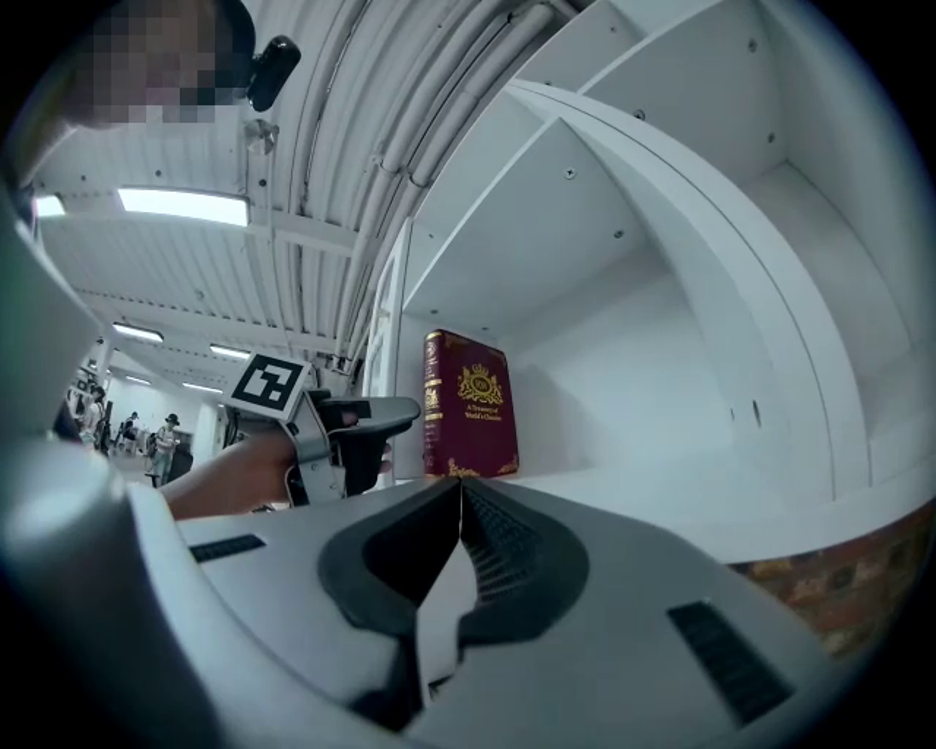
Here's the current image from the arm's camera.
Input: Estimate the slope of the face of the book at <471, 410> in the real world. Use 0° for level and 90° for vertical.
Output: 88 degrees
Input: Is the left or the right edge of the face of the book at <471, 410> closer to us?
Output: Left
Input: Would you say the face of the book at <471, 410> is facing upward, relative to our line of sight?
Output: Yes
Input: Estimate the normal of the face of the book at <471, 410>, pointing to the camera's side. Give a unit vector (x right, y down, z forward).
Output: x=0.62, y=-0.32, z=-0.71
